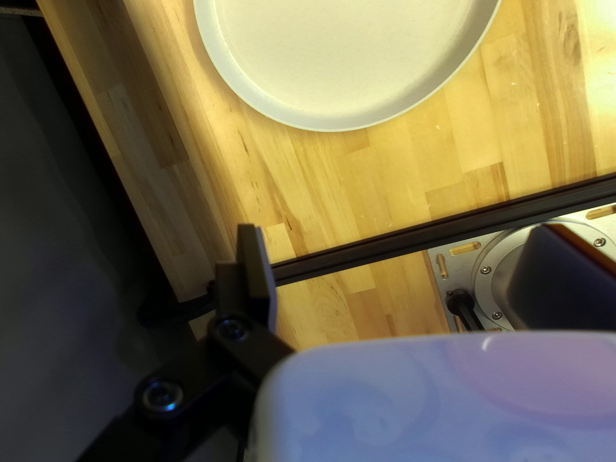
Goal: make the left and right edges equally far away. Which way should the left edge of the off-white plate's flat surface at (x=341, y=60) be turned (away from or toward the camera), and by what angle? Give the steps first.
Normal (right, down, forward): [0.01, 0.38, -0.92]
Result: Turn it away from the camera by 4 degrees.
